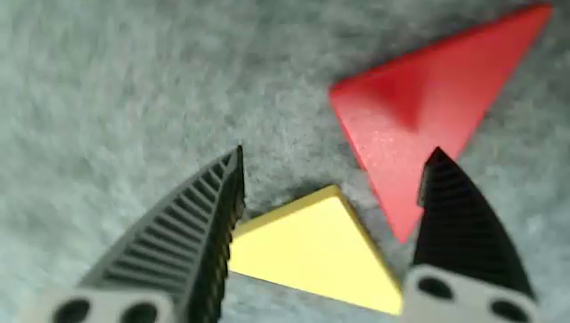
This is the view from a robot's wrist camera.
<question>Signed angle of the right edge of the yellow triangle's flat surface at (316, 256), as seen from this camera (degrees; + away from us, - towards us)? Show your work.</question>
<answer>Normal (right, down, forward): x=-0.19, y=0.47, z=-0.86
Result: -10</answer>
